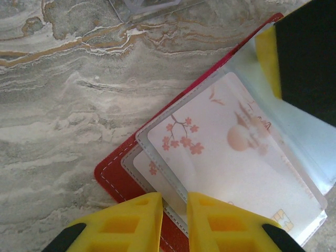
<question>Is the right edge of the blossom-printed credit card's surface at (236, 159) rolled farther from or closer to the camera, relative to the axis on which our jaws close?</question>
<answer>farther from the camera</answer>
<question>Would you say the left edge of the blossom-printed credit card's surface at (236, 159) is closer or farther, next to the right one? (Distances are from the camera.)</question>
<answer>closer</answer>
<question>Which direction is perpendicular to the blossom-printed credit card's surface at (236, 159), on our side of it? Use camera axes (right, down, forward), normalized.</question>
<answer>[0.20, -0.12, -0.97]</answer>
